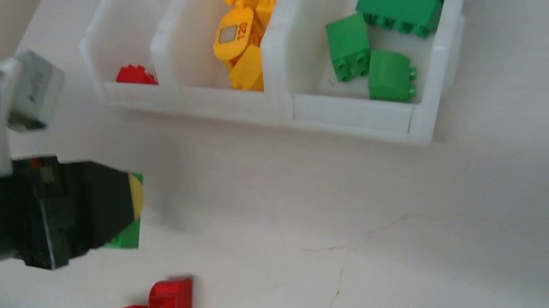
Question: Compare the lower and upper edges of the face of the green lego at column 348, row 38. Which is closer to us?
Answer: Lower

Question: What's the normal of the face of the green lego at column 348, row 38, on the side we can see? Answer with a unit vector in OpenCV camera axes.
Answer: x=-0.40, y=-0.38, z=-0.83

